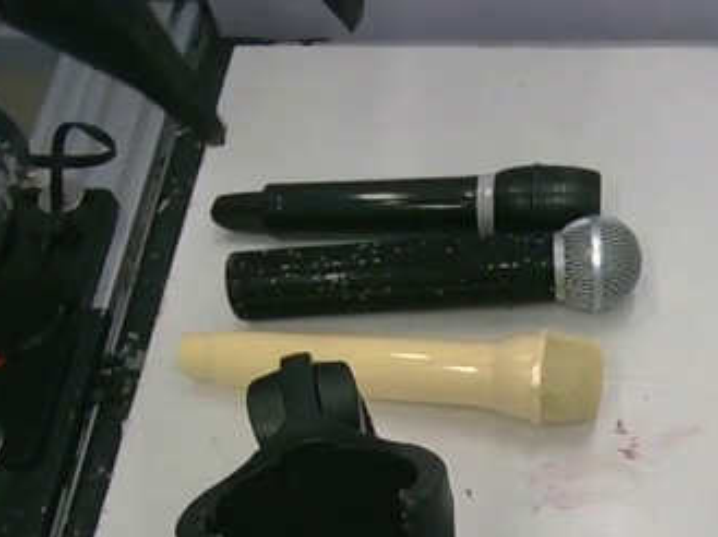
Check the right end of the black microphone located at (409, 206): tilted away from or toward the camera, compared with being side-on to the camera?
Toward the camera.
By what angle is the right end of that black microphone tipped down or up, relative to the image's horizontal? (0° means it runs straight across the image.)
Up by 3 degrees.
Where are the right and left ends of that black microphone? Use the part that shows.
(601, 196) and (212, 217)
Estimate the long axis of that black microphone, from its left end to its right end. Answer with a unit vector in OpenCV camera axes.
(0.96, -0.06, -0.28)
